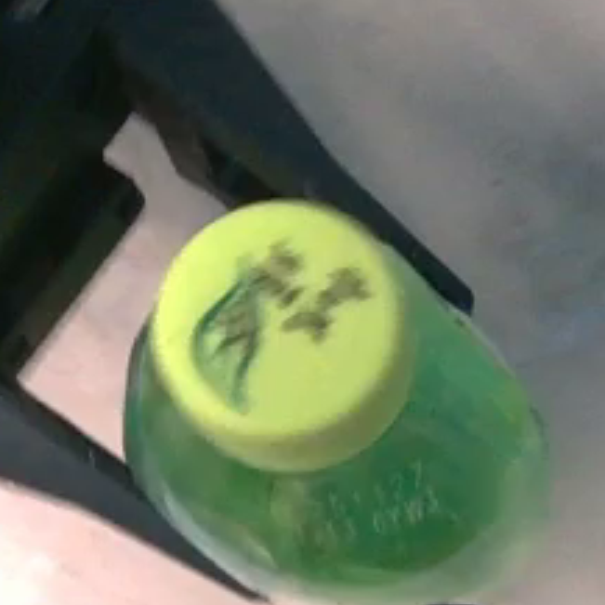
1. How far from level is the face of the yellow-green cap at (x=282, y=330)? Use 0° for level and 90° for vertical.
3°
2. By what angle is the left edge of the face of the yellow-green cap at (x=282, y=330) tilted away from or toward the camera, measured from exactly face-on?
away from the camera by 7°
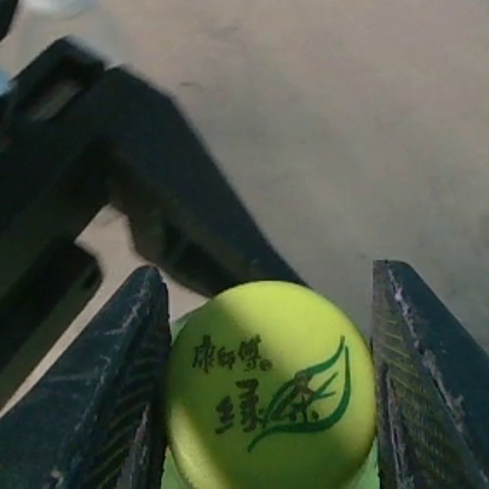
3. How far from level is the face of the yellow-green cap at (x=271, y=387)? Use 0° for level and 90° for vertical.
8°
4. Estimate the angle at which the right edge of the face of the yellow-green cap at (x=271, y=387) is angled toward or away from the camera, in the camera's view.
away from the camera by 3°
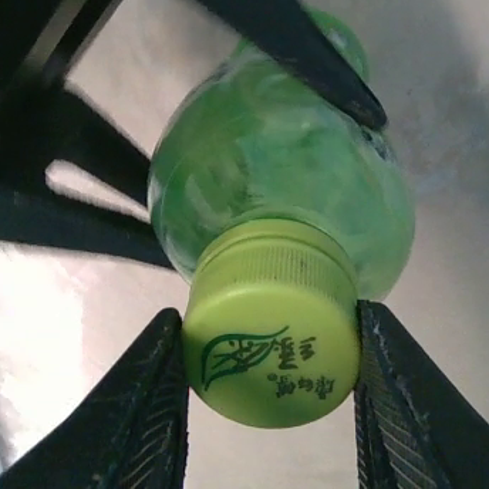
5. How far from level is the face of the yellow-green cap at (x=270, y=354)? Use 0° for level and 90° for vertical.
23°
